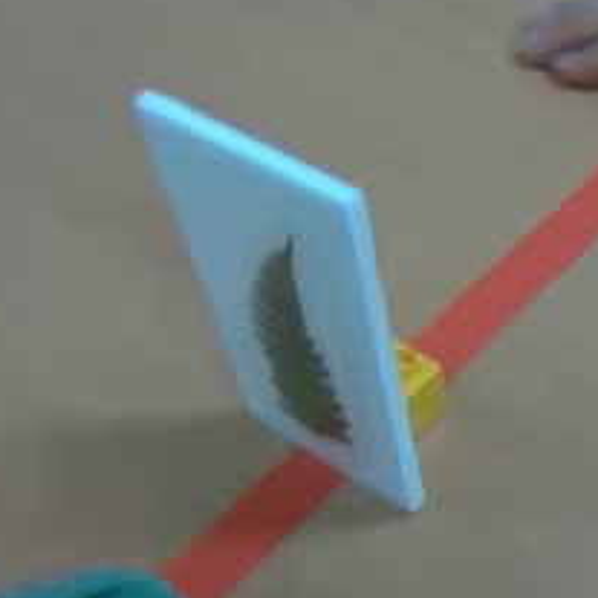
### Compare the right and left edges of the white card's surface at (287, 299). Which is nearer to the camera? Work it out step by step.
Normal (right, down, forward): (-0.67, 0.59, -0.46)
Result: Right

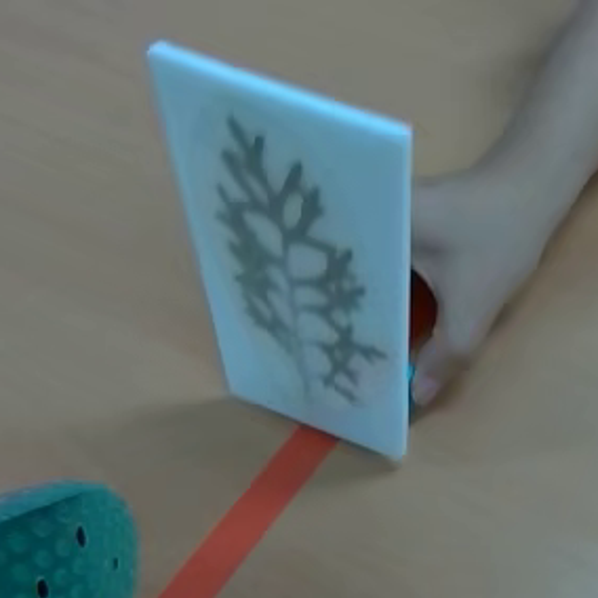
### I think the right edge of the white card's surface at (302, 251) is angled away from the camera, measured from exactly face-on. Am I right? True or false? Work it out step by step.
Normal (right, down, forward): (-0.54, 0.57, -0.62)
Result: False

